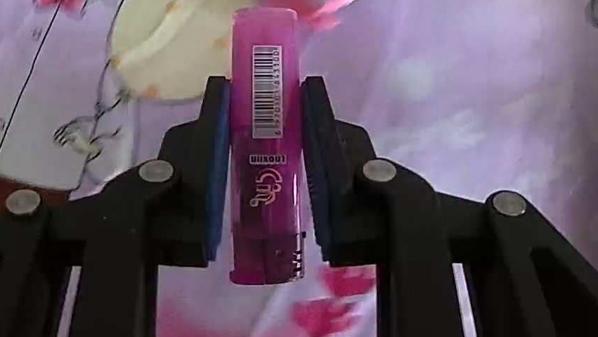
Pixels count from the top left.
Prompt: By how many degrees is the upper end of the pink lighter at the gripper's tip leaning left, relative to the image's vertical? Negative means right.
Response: 2

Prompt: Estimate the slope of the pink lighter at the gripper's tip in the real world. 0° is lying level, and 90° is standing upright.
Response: 4 degrees

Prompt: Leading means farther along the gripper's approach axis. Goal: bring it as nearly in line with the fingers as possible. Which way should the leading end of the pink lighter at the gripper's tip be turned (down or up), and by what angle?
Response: turn it 51 degrees down

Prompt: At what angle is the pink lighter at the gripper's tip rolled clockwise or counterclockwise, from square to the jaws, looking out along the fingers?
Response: 2 degrees counterclockwise

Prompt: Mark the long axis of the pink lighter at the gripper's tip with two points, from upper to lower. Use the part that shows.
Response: [261, 7] and [270, 284]

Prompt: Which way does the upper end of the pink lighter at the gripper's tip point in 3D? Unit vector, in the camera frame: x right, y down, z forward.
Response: [-0.05, -1.00, -0.02]

